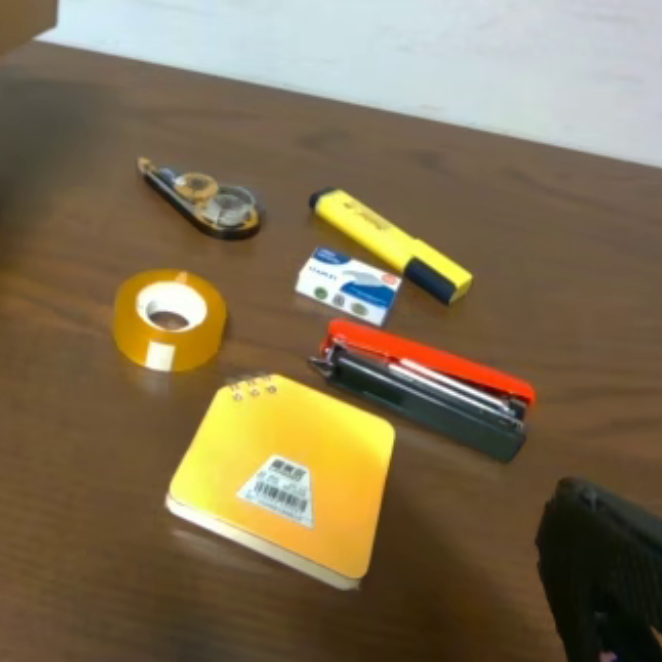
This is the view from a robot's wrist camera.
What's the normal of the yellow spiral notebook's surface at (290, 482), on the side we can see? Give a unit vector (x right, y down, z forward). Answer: (0.26, -0.69, -0.68)
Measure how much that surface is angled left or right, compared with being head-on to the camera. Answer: right by 15 degrees
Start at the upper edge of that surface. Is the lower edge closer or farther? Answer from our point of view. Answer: closer
